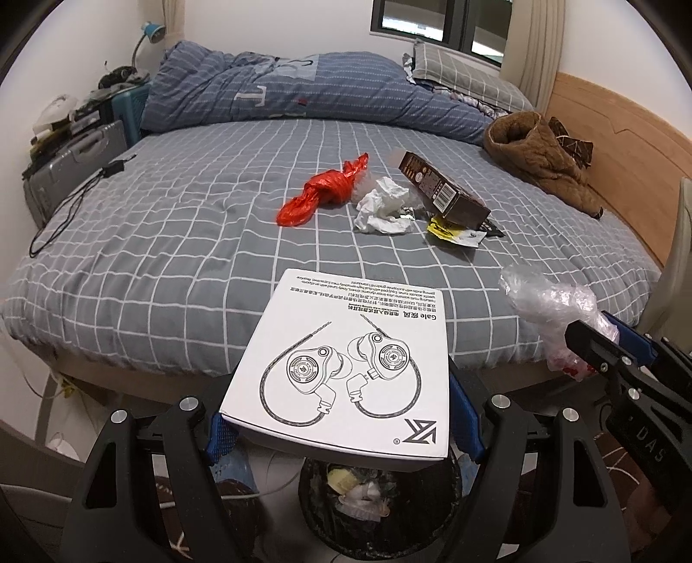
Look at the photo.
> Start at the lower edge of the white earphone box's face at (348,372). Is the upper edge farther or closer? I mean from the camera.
Farther.
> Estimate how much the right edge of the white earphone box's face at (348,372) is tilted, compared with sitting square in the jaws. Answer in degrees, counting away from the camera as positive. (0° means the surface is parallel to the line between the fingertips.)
1
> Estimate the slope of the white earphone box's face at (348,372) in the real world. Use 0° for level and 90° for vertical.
4°.
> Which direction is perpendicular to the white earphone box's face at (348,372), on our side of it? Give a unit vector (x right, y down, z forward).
x=0.03, y=-0.71, z=-0.70
